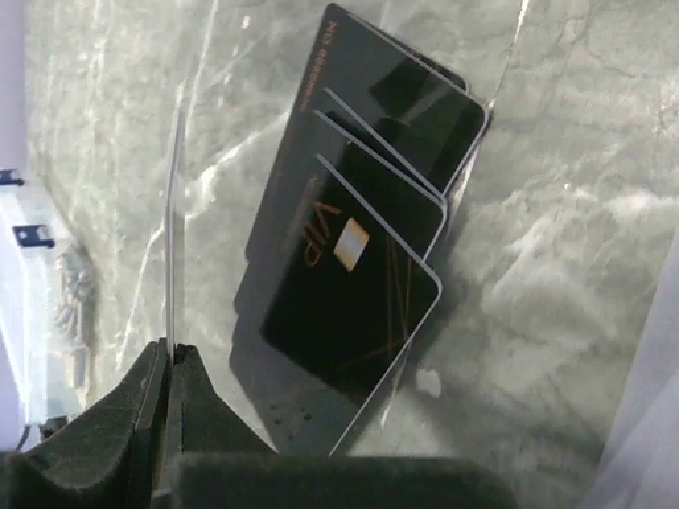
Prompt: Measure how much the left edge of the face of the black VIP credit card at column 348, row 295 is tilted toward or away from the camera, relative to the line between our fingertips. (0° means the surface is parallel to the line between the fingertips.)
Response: away from the camera by 64 degrees

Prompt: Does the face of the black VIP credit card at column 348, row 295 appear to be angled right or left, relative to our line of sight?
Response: left

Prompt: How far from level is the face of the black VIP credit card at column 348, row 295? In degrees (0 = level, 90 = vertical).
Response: 1 degree

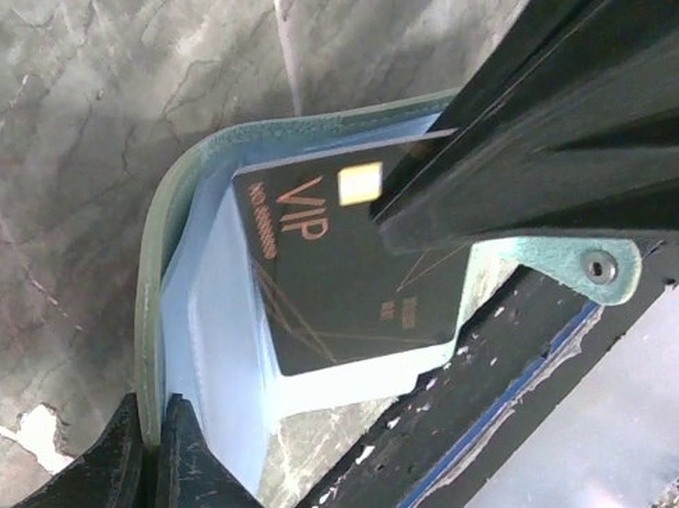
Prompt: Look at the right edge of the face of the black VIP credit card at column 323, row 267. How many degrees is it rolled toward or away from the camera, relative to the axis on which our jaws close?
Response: away from the camera by 3 degrees

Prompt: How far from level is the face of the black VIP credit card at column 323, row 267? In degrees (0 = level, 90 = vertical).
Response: 30 degrees

